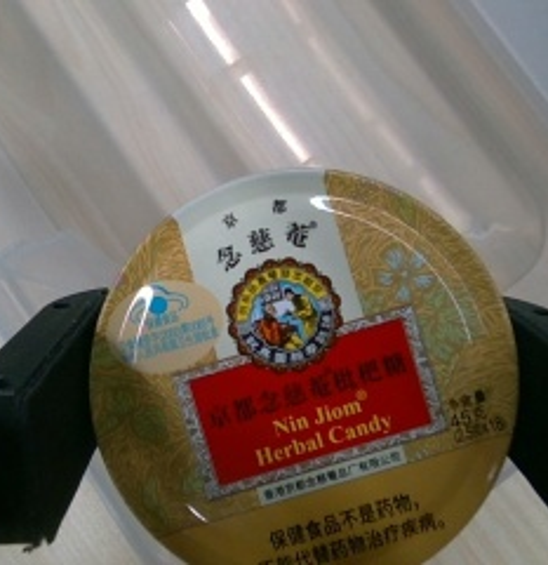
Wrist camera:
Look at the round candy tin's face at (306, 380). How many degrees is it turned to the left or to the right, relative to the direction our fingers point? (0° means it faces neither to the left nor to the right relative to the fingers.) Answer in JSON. {"direction": "left", "degrees": 1}
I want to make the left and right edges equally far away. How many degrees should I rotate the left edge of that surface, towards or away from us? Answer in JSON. {"turn": "away", "degrees": 6}
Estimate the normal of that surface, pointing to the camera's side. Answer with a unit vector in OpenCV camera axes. x=0.05, y=-0.01, z=-1.00
